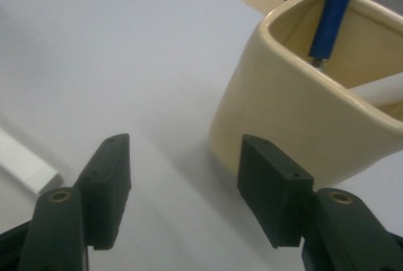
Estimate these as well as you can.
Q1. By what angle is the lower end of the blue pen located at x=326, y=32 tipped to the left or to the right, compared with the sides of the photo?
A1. to the left by 17 degrees

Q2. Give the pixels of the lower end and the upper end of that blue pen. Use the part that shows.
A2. x=317, y=61 and x=336, y=0

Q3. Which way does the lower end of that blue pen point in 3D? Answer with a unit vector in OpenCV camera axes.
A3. x=-0.14, y=0.92, z=0.37

